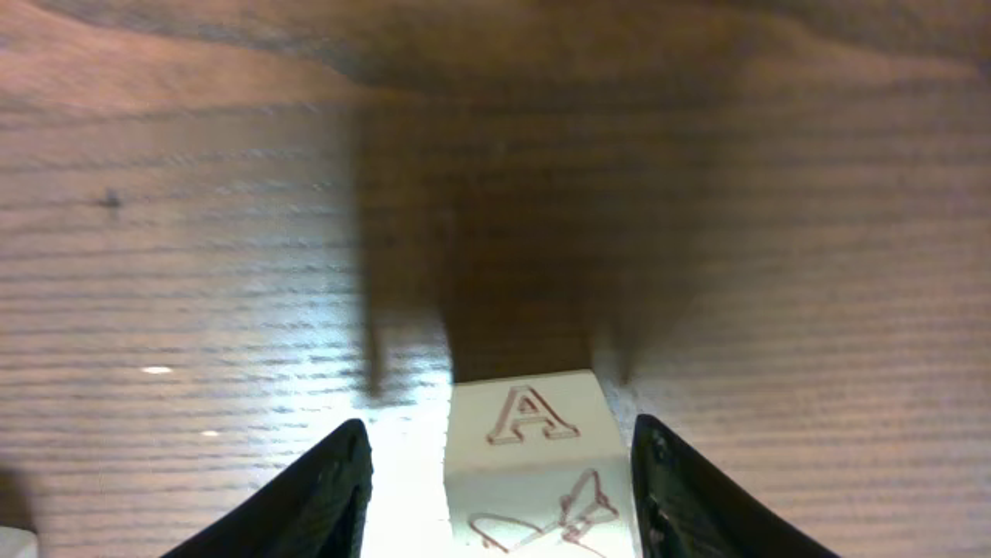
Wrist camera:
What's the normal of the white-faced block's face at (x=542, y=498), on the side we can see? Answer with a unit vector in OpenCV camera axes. [0.02, 0.13, -0.99]
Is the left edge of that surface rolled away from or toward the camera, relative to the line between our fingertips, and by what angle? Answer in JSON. {"direction": "toward", "degrees": 1}
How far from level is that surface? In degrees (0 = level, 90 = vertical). 8°
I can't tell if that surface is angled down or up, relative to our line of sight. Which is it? down
